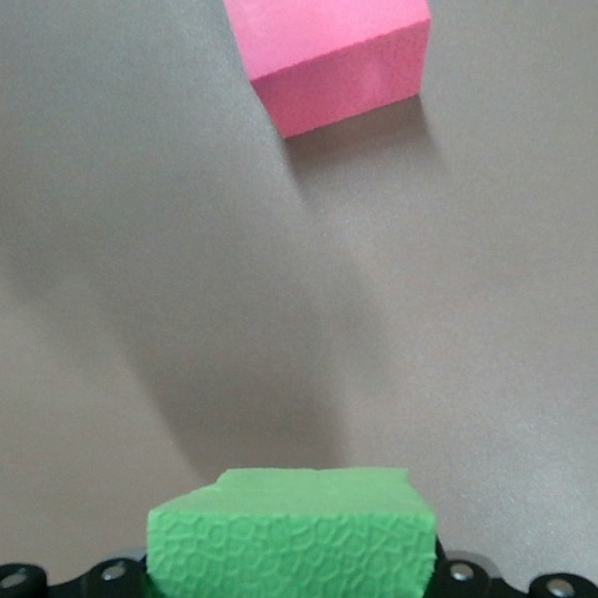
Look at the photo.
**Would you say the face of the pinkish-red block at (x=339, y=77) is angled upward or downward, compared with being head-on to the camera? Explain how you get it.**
Normal (right, down, forward): x=0.28, y=0.96, z=-0.06
Result: Down

